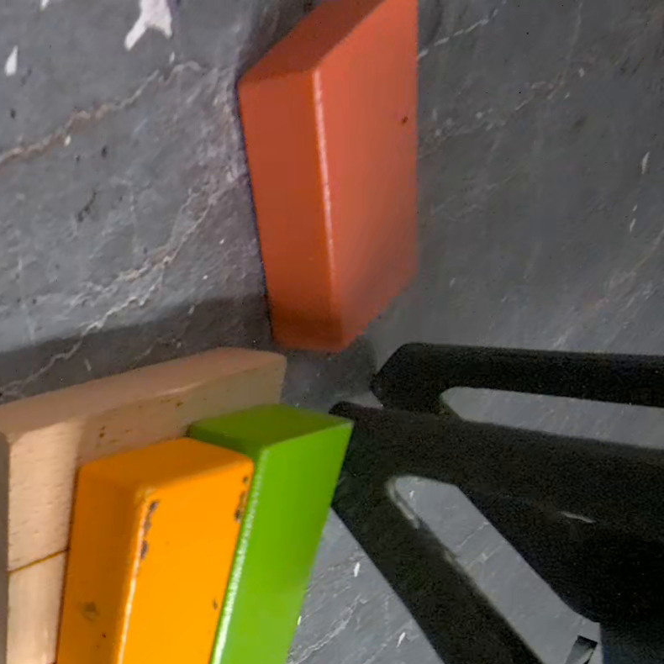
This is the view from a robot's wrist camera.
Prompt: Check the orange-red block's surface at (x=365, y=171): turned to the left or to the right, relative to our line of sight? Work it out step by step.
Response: Normal (right, down, forward): [0.88, 0.19, -0.43]
Result: to the right

